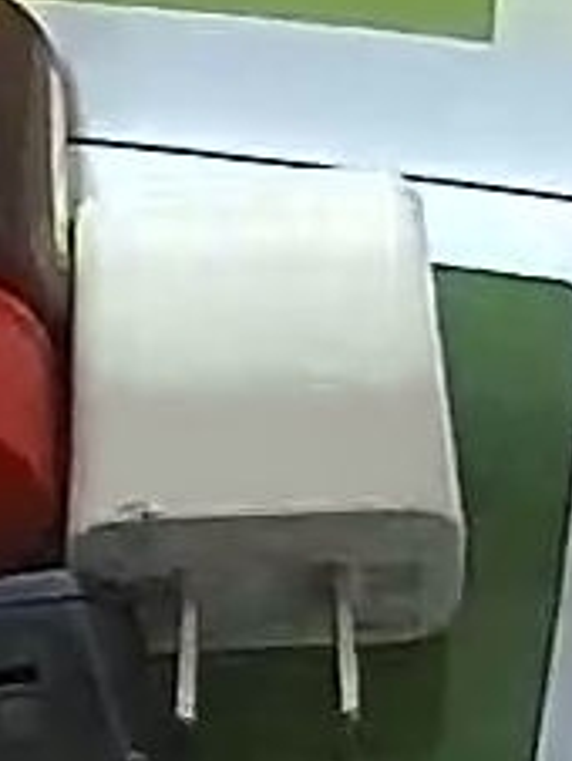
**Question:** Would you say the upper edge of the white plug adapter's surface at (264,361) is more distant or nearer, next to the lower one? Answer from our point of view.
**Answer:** more distant

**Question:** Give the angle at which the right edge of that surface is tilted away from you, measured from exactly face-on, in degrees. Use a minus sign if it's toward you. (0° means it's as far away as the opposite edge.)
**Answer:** 0

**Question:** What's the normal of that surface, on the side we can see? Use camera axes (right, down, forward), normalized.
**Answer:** [0.01, -0.64, -0.77]

